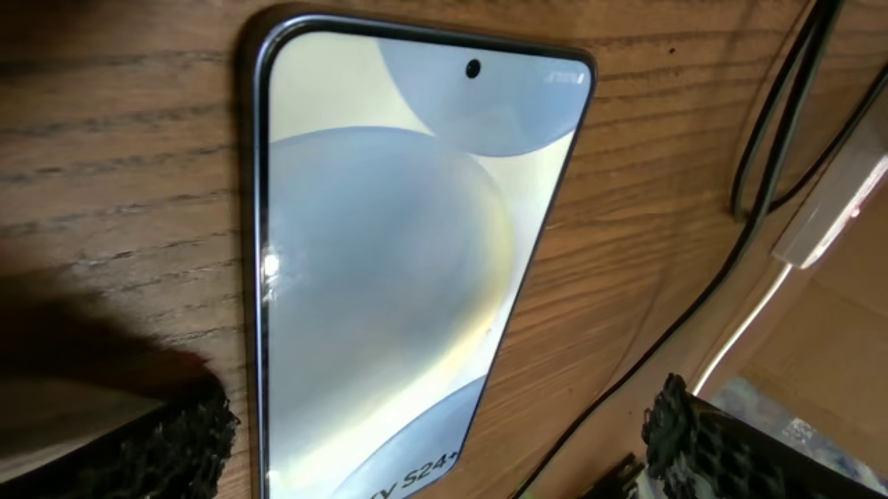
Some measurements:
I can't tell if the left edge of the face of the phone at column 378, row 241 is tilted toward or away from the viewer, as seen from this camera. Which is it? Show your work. Normal (right, down, forward): x=0.56, y=0.52, z=-0.64
Result: toward the viewer
